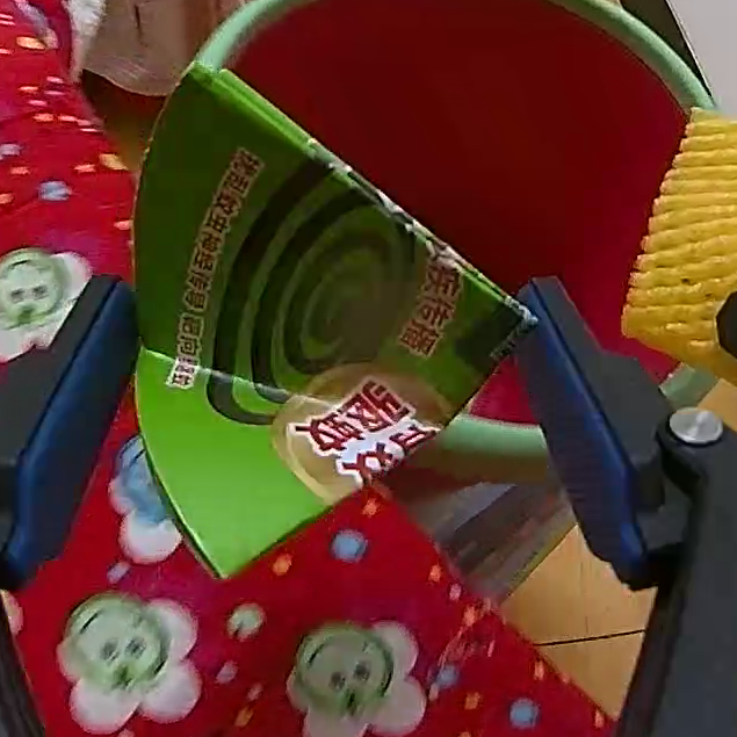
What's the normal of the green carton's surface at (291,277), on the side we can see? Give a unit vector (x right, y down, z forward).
(-0.03, 0.59, -0.81)
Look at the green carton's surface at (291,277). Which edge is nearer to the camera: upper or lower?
Upper
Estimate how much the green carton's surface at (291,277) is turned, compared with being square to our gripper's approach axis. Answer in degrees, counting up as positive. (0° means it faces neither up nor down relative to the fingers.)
0
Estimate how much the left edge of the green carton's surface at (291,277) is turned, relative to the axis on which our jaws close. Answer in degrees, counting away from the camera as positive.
5
